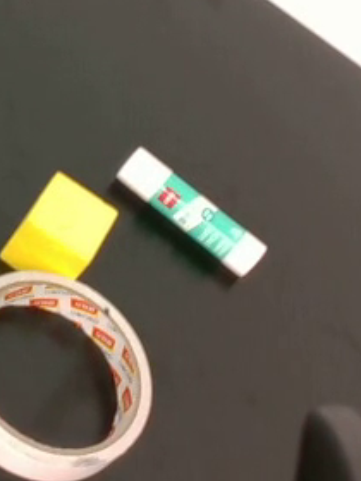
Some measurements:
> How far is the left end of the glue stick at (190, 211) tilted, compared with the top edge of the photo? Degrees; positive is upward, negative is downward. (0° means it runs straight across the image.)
39
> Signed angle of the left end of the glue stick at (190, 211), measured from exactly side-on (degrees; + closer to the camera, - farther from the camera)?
3
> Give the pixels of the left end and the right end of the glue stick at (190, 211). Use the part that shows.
(127, 160) and (255, 264)
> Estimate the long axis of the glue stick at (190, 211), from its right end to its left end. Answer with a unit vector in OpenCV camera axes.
[-0.76, -0.64, -0.06]
